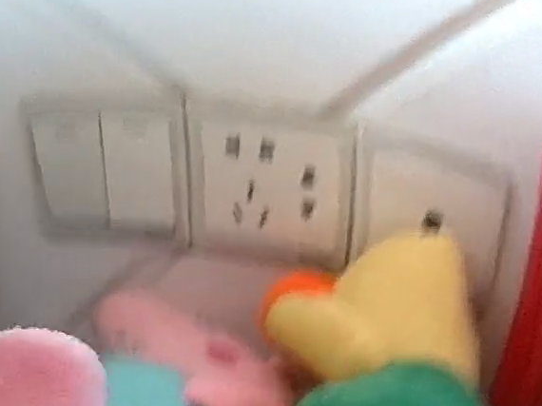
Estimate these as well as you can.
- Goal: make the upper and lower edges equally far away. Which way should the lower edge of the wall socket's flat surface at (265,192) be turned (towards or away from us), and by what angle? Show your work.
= Normal (right, down, forward): [0.02, 0.14, -0.99]
Result: turn it 7 deg towards us
